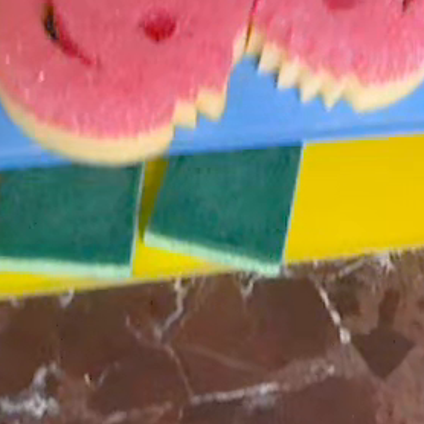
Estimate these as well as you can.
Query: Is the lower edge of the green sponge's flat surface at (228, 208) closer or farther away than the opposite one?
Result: closer
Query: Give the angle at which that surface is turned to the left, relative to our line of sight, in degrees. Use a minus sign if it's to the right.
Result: -7
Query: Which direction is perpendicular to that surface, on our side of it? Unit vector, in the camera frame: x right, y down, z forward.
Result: [0.10, -0.37, -0.92]
